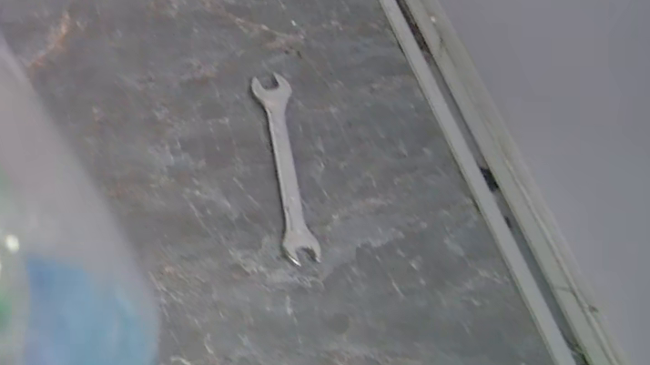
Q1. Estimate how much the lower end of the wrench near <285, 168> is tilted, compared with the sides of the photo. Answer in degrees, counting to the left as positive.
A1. -10

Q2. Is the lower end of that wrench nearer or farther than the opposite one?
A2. nearer

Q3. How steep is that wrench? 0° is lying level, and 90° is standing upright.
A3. 1 deg

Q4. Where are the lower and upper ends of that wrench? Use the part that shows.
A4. <302, 265> and <269, 74>

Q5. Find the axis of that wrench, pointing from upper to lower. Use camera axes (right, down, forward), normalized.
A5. x=0.15, y=0.89, z=-0.43

